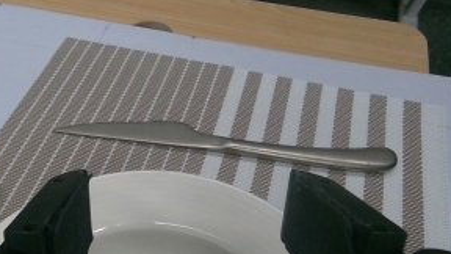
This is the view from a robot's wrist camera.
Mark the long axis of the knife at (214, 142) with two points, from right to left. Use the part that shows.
(396, 166) and (54, 122)
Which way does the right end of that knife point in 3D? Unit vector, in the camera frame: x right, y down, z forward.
x=0.99, y=0.14, z=-0.01
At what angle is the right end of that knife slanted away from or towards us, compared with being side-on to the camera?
3 degrees towards us.
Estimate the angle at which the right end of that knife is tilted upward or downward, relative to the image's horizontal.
7 degrees downward.
